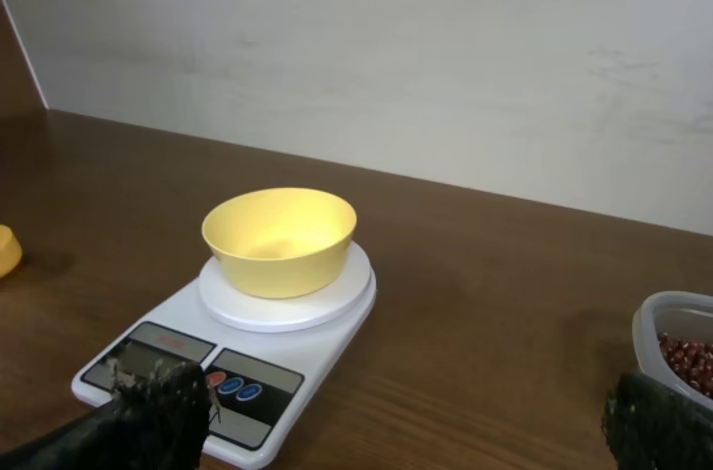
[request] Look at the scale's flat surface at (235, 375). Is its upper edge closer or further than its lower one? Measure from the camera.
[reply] further
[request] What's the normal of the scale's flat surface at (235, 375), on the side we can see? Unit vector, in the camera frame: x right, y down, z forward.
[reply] (-0.05, -0.81, -0.58)
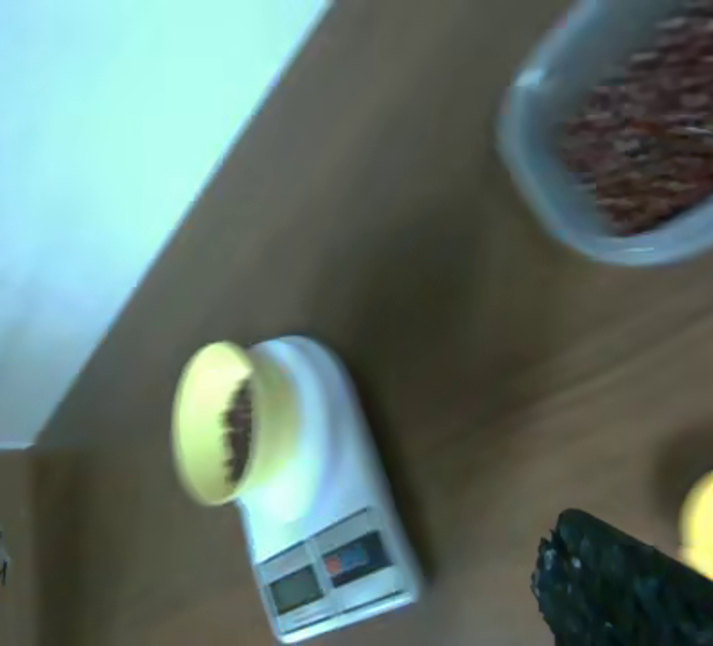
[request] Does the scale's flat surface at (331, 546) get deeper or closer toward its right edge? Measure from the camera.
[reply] closer
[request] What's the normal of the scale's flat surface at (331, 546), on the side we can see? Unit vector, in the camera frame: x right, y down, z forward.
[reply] (-0.68, -0.02, -0.74)
